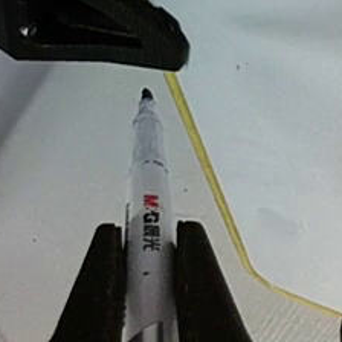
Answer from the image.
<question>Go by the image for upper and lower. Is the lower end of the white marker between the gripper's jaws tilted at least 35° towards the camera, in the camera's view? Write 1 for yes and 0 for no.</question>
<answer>1</answer>
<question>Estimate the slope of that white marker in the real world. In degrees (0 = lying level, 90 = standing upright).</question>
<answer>25°</answer>
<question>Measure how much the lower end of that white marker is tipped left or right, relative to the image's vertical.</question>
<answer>right by 1°</answer>
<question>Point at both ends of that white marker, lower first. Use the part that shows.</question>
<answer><151, 341> and <147, 89></answer>
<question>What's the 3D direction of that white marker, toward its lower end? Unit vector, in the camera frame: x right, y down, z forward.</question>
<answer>[0.05, 0.62, -0.78]</answer>
